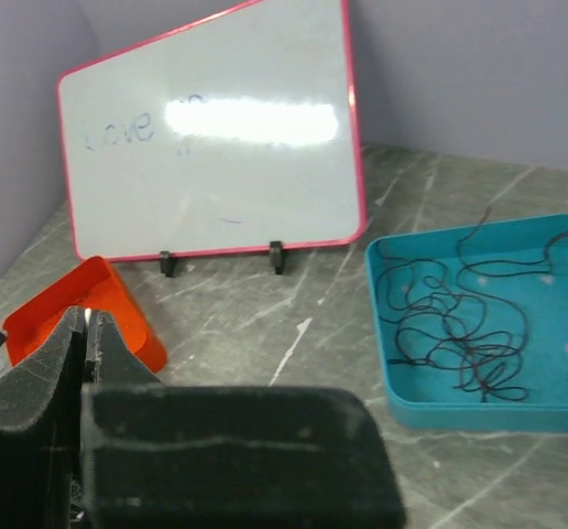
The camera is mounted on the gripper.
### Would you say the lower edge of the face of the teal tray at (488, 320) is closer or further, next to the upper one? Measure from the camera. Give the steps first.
Normal (right, down, forward): (-0.16, -0.55, -0.82)
Result: Closer.

